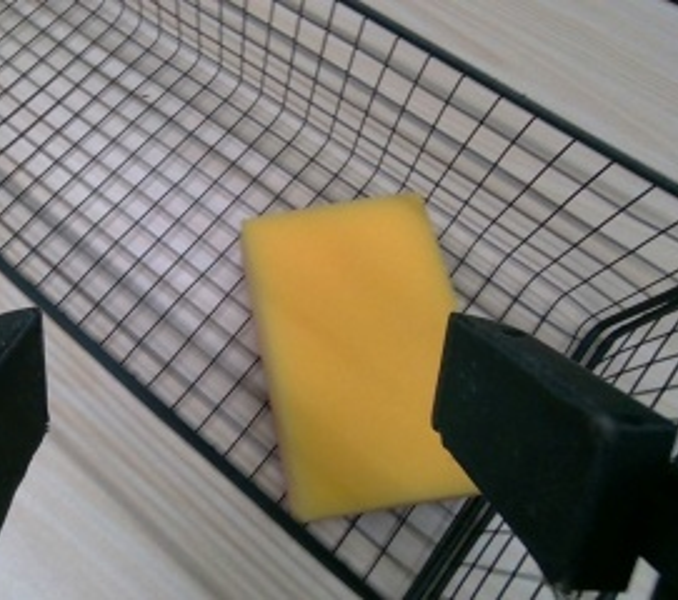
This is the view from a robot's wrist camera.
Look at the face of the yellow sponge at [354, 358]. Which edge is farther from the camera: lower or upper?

Upper

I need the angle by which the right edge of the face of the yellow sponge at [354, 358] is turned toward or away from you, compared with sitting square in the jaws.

Toward by 4 deg

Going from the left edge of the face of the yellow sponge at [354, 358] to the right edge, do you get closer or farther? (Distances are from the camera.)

Farther

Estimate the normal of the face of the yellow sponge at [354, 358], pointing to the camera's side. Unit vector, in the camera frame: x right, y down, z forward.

[0.19, -0.34, -0.92]

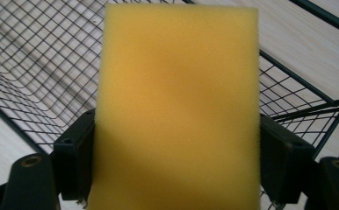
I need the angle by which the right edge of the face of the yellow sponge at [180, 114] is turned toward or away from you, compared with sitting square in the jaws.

Toward by 2 deg

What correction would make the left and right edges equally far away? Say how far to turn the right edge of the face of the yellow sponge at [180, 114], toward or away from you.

Turn it toward me by 7 deg

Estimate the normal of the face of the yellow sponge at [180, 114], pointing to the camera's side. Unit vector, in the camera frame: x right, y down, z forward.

[0.07, -0.04, -1.00]

